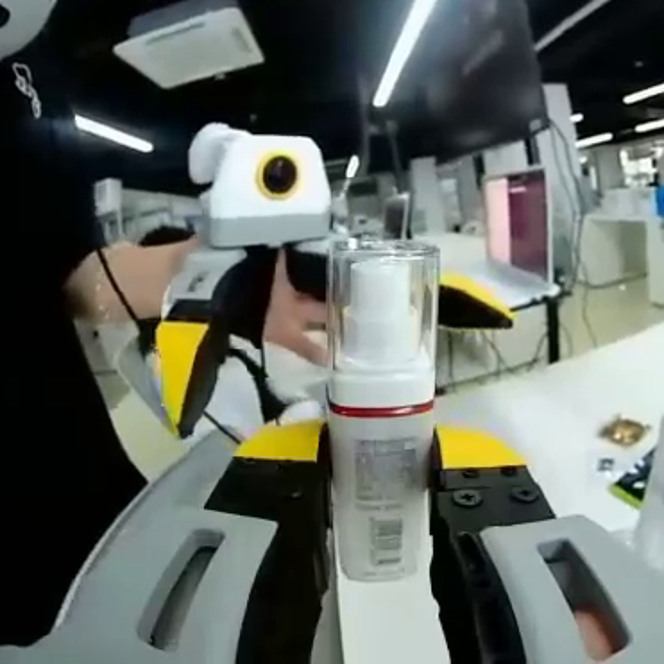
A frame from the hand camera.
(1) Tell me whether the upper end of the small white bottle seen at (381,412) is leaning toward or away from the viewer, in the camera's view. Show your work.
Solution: Ends: upper (379,240); lower (383,581)
Axis, lower to upper (right, down, forward): [-0.02, -0.98, -0.18]
Result: Toward.
